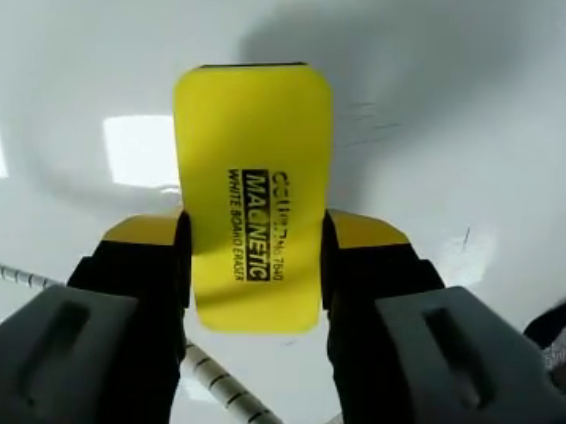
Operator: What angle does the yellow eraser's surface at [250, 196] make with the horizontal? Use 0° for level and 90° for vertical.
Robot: 3°
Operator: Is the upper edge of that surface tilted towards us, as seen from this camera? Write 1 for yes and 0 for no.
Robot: 1
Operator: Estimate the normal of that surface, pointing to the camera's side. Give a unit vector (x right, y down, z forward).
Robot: (0.02, 0.46, -0.89)
